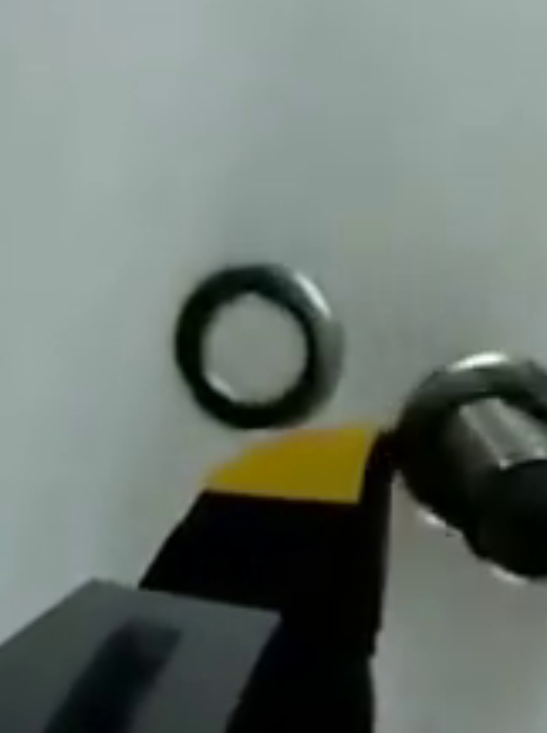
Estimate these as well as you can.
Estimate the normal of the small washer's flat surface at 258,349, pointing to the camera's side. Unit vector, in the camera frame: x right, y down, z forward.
x=-0.16, y=0.08, z=-0.98
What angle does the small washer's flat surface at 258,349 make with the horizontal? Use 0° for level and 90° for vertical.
1°
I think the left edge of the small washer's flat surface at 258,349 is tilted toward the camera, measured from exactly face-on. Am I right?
Nope
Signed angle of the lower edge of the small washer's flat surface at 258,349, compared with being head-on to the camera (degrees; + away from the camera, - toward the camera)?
3
